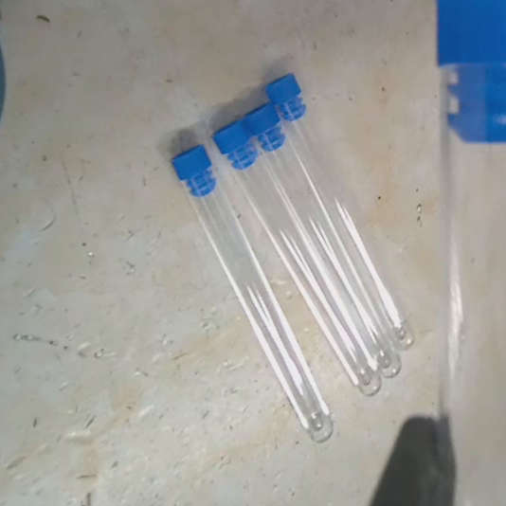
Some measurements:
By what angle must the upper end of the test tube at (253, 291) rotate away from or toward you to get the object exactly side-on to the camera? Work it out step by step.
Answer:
Ends: upper (184, 151); lower (326, 438)
Axis, lower to upper (right, down, forward): x=-0.45, y=-0.84, z=-0.31
Result: turn it 22° away from me
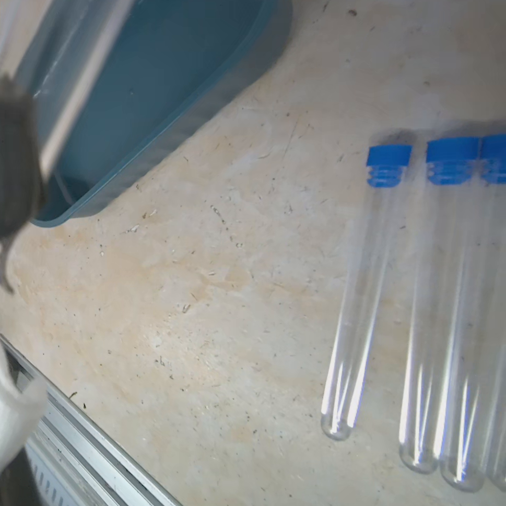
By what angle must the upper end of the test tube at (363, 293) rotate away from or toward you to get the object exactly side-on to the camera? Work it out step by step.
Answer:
Ends: upper (396, 144); lower (331, 437)
Axis, lower to upper (right, down, forward): x=0.16, y=-0.98, z=-0.12
Result: turn it 10° away from me
